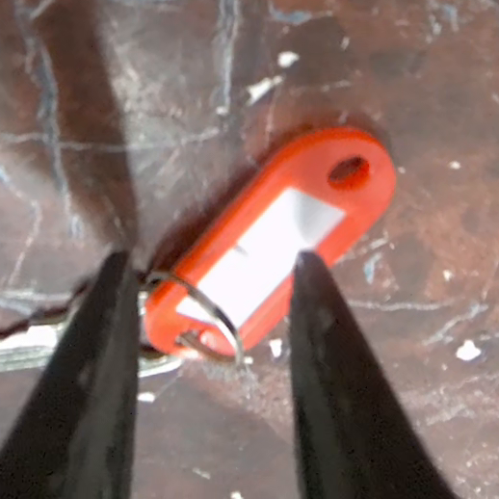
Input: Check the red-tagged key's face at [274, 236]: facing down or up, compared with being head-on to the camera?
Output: down
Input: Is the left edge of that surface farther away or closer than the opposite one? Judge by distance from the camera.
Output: closer
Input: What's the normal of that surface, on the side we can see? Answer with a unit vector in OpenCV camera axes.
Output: [0.18, 0.81, -0.56]
